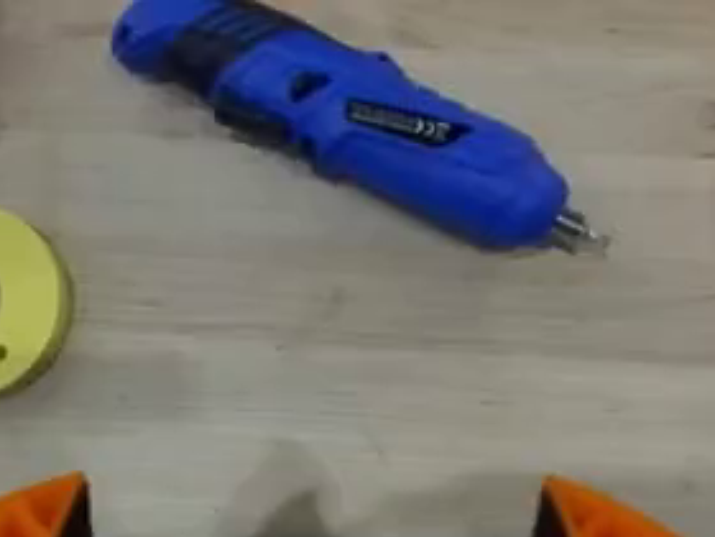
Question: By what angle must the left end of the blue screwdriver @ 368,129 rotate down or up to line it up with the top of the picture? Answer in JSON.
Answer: {"turn": "down", "degrees": 23}

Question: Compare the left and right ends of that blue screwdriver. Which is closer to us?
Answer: Right

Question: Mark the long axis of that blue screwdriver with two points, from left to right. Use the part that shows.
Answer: 118,21 and 612,234

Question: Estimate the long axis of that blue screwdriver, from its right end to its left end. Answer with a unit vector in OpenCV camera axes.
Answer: x=-0.89, y=-0.41, z=0.17

